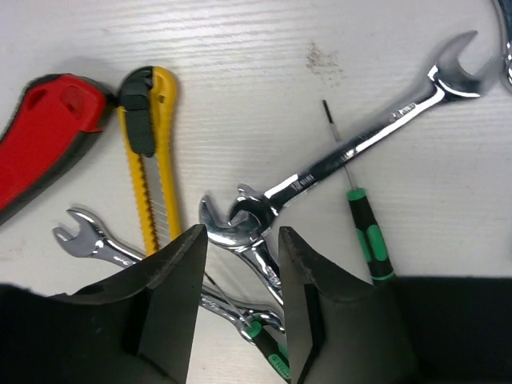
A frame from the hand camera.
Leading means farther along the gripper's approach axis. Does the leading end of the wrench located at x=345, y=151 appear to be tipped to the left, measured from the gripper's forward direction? No.
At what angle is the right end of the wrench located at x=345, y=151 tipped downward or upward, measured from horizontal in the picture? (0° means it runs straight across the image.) Up by 34 degrees.
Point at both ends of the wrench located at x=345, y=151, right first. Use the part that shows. x=495, y=51 and x=232, y=228
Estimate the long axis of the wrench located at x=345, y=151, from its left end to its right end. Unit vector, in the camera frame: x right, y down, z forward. [0.80, -0.55, -0.24]
